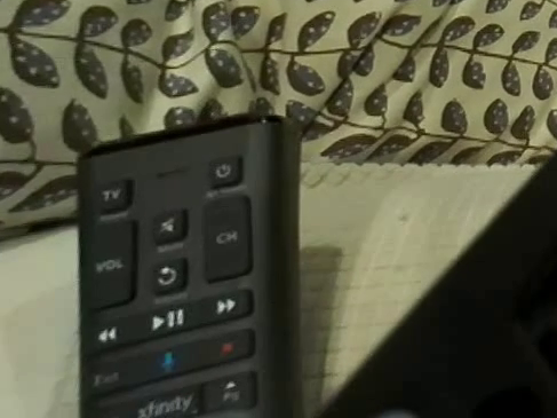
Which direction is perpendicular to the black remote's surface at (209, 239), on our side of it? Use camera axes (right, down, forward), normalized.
x=-0.32, y=-0.19, z=-0.93
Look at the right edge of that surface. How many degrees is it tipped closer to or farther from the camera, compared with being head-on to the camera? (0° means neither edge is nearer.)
closer by 22°
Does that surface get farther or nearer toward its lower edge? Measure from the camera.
nearer
